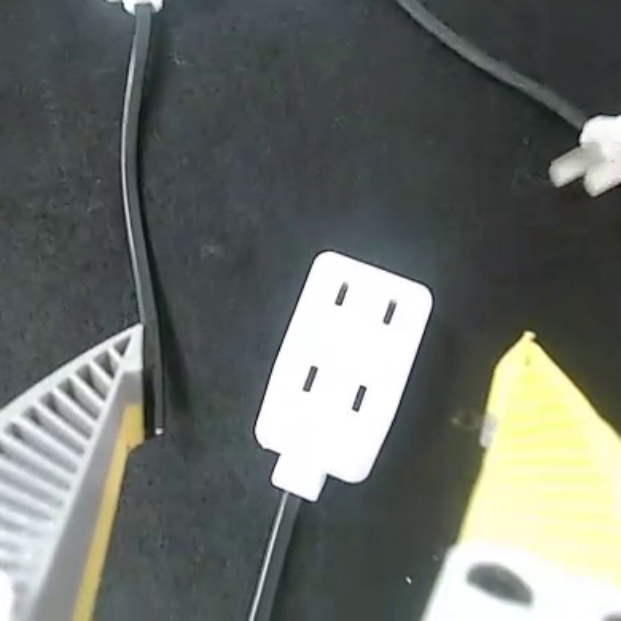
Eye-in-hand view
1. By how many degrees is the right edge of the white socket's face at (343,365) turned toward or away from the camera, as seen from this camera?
5° away from the camera.
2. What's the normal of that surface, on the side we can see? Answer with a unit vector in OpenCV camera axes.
x=0.04, y=-0.15, z=-0.99
